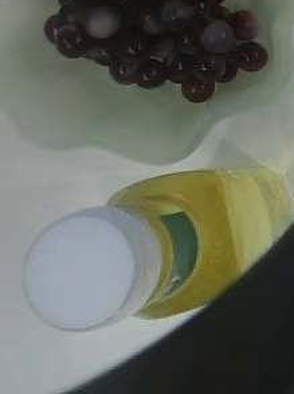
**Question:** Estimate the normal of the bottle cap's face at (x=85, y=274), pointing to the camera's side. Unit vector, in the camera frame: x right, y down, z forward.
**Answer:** [-0.35, 0.03, -0.94]

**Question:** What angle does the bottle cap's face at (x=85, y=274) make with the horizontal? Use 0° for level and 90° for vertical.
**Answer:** 2 degrees

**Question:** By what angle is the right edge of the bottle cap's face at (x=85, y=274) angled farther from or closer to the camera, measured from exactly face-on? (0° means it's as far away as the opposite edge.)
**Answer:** 25 degrees closer

